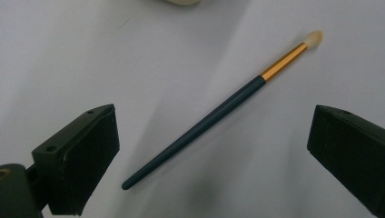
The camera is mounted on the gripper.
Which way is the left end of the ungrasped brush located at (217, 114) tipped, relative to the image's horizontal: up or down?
down

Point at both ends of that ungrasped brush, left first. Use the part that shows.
(122, 188) and (322, 32)

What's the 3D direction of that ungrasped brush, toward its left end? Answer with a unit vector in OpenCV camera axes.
x=-0.79, y=0.62, z=-0.02

